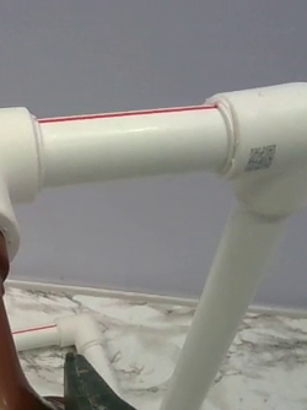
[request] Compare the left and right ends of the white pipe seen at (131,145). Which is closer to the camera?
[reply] the left end
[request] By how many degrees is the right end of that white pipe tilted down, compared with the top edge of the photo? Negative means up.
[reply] -5
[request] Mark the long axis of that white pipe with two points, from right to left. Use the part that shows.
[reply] (229,136) and (39,154)
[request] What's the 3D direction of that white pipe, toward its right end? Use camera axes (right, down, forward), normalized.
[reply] (0.90, -0.09, 0.43)
